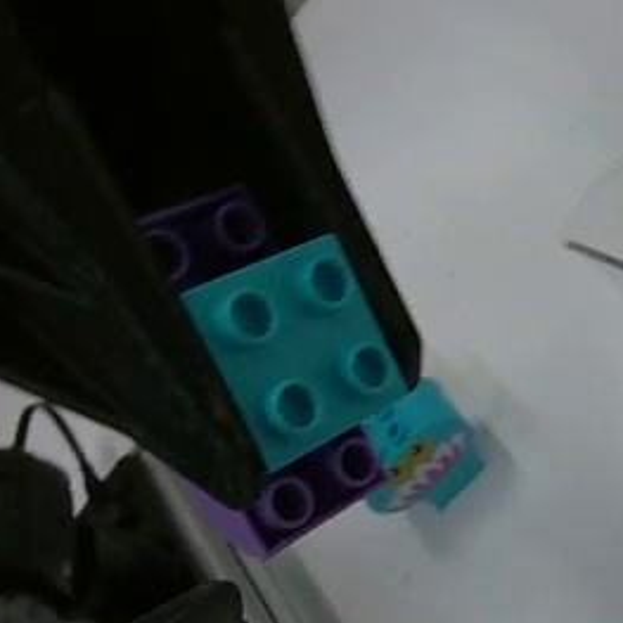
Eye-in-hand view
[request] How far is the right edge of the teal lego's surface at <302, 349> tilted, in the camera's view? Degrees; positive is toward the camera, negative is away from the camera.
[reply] -24
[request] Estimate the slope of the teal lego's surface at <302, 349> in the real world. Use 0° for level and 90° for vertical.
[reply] 68°
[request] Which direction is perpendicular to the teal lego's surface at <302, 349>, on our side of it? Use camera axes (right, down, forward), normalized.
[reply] [0.40, -0.23, -0.89]
